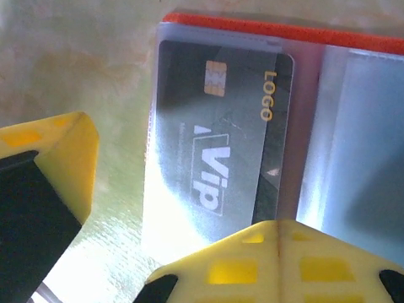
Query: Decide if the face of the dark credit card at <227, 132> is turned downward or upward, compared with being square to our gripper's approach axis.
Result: up
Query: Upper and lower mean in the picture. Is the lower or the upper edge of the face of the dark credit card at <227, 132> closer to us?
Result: upper
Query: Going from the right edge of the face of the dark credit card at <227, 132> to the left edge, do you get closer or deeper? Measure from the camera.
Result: deeper
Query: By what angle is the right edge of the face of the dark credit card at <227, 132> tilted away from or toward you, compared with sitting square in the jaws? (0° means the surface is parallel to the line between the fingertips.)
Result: toward by 27°
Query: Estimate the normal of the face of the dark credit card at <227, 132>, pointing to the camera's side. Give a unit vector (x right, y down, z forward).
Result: (-0.63, 0.25, -0.73)
